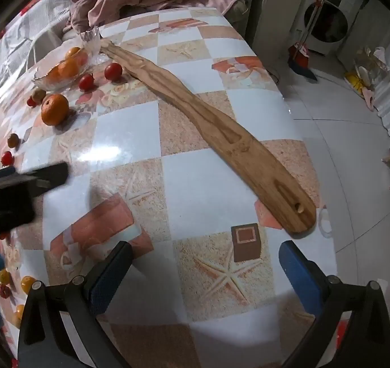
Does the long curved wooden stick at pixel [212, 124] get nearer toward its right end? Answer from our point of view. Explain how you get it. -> Ends: right [310, 228]; left [98, 43]
Axis, left to right (right, down, forward): x=0.63, y=0.72, z=-0.28
Result: Yep.
